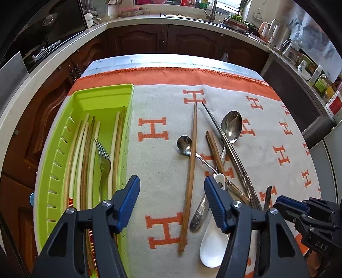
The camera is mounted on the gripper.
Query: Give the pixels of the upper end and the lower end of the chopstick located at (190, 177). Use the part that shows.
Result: (195, 101) and (180, 251)
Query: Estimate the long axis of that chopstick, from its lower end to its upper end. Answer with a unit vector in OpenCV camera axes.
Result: (0.14, -0.85, 0.51)
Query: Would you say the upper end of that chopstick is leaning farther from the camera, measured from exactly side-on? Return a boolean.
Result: true
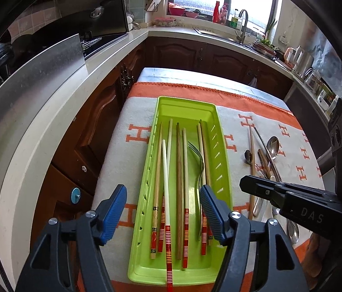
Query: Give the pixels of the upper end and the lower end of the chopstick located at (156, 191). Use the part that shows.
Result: (161, 122) and (152, 258)
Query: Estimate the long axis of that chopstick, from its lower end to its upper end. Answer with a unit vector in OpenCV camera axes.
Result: (0.01, -0.82, 0.58)
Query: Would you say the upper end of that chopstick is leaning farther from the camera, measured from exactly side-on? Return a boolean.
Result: true
